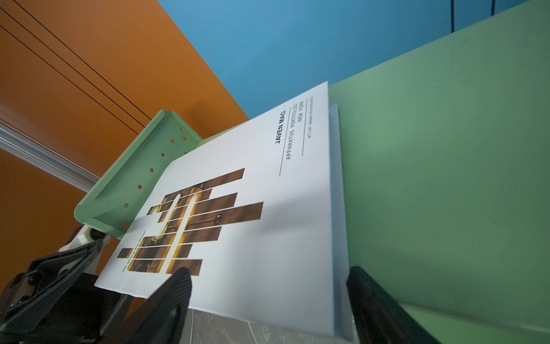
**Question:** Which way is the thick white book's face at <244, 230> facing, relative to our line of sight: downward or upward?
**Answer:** upward

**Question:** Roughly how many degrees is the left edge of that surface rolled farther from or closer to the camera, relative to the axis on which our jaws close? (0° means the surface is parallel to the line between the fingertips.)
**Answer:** farther from the camera by 35°

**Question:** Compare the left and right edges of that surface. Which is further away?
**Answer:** the left edge

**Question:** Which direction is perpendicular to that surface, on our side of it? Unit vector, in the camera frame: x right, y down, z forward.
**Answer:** (-0.55, -0.56, -0.62)

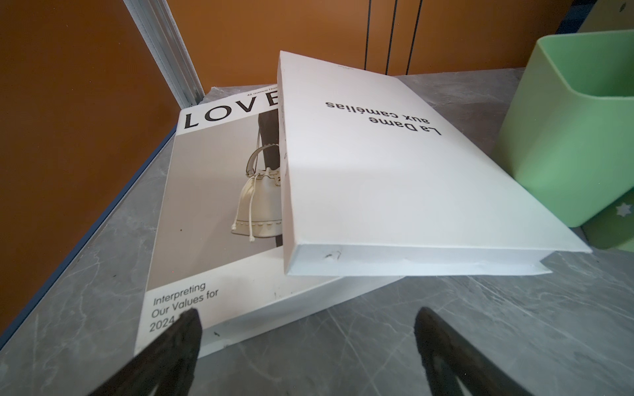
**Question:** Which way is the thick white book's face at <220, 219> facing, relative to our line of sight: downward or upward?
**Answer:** upward

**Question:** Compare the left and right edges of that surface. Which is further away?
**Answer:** the left edge

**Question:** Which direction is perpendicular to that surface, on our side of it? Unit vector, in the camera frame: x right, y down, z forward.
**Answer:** (-0.08, -0.65, -0.75)

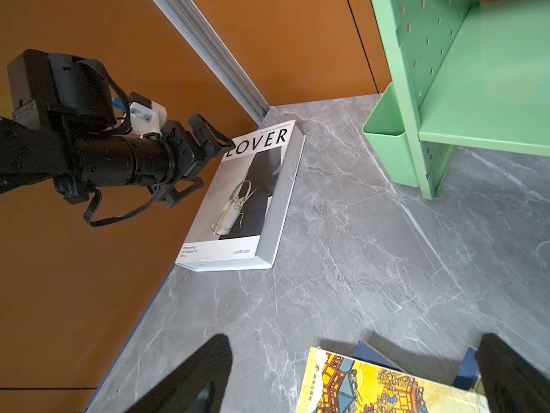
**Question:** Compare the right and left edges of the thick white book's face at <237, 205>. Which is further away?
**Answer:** the left edge

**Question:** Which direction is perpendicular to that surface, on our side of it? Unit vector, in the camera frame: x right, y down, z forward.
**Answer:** (-0.59, -0.51, -0.62)

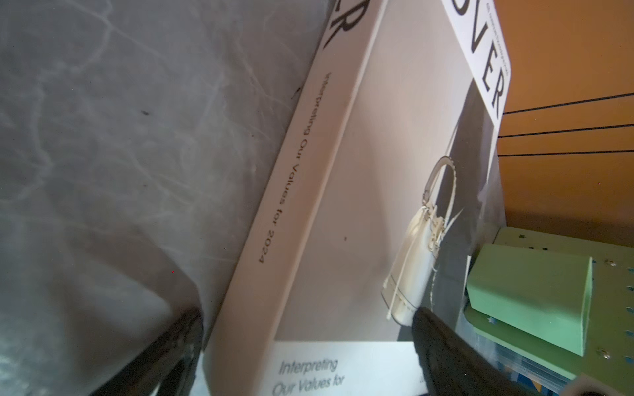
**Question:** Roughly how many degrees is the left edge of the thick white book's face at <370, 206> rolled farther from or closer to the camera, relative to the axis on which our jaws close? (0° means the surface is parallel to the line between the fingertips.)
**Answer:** closer to the camera by 36°

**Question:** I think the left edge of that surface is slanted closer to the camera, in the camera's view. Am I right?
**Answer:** yes

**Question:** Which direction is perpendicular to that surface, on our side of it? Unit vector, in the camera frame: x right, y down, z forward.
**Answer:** (0.62, 0.10, -0.77)

